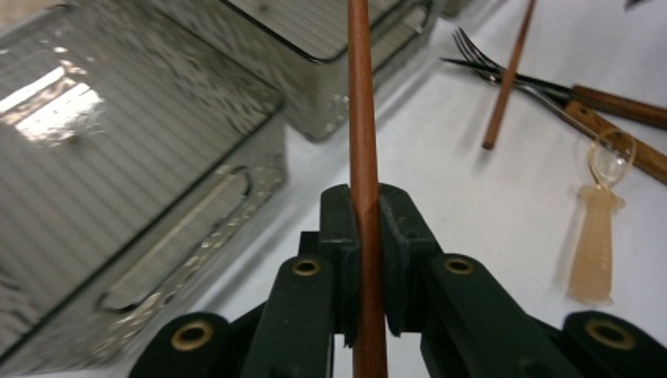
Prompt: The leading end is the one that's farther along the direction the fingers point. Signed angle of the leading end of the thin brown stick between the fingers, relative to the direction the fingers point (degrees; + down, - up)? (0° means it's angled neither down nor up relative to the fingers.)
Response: -50

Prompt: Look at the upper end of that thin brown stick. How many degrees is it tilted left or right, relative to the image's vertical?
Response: left by 3°

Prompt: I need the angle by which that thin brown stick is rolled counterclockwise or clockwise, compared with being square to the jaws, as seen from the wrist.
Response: counterclockwise by 1°

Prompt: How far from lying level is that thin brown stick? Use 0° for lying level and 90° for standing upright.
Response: 3°

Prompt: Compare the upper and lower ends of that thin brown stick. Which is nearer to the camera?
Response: the lower end

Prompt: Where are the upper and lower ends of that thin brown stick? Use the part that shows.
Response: (356, 0) and (375, 377)

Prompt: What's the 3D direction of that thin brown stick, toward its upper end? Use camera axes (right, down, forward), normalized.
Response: (-0.01, -0.92, 0.39)

